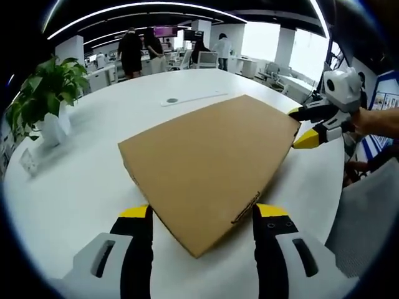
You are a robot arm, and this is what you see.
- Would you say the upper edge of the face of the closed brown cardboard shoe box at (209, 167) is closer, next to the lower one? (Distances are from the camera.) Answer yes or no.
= No
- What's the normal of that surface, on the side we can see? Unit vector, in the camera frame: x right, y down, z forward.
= [0.06, -0.69, -0.72]
